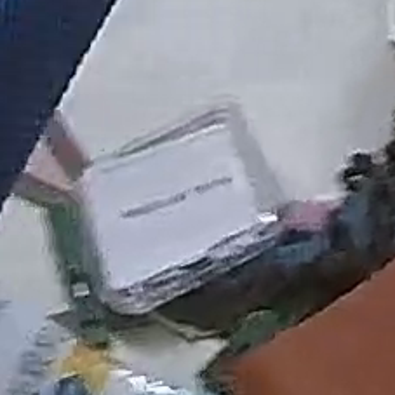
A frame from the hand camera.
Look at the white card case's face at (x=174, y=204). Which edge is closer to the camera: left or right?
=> Right
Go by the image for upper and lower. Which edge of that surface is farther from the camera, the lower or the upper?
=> Upper
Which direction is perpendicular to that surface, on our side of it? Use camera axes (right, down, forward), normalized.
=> (-0.43, -0.63, -0.65)
